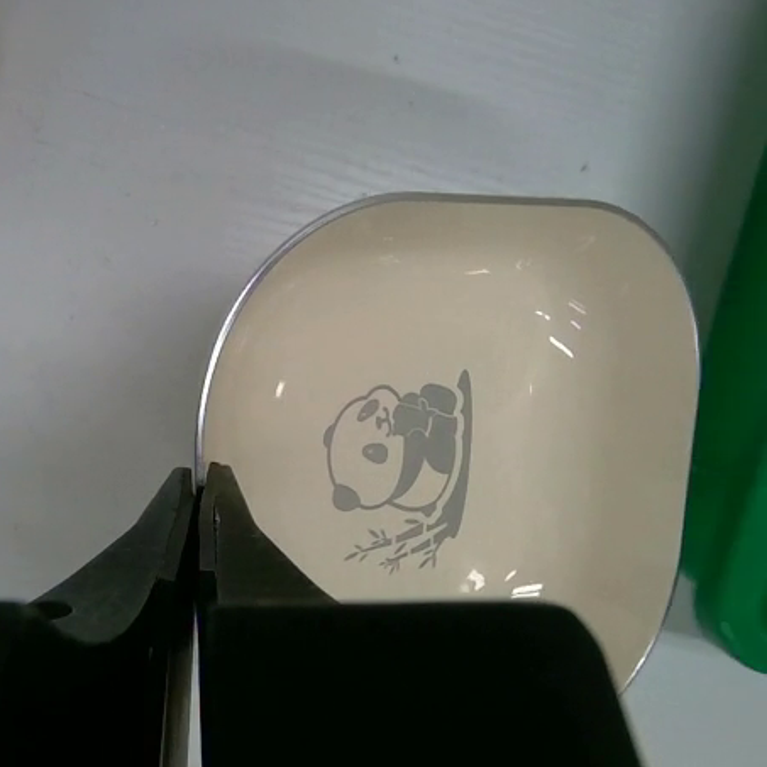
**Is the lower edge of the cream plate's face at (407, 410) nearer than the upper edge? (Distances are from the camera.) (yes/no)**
No

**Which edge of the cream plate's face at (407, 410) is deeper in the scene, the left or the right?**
The right edge

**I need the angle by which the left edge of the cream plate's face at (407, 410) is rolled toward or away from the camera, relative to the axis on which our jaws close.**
14° toward the camera

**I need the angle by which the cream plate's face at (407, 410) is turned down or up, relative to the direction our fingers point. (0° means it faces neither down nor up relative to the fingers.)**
40° up

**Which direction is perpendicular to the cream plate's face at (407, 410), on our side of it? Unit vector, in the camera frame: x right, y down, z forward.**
[0.44, 0.14, -0.89]

